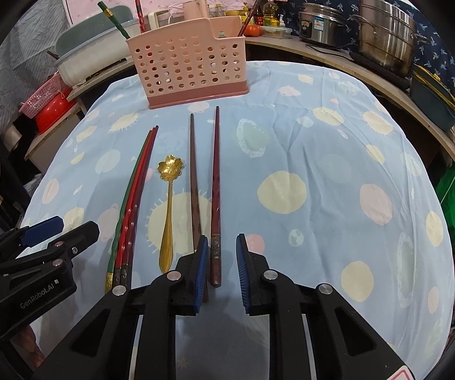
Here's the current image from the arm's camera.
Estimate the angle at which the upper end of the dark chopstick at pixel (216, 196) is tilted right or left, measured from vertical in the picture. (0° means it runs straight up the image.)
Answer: 1° right.
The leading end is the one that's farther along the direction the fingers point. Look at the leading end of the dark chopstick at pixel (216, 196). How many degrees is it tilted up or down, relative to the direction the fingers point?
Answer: 41° up.
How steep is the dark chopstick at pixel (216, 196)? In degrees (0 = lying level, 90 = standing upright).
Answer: 1°.
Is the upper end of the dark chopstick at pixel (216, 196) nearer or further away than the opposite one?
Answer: Further away.
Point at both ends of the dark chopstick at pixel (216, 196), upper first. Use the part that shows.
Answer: (217, 106) and (215, 287)
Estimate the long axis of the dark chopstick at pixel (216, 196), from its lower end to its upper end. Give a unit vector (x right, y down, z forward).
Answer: x=-0.03, y=-0.80, z=0.60
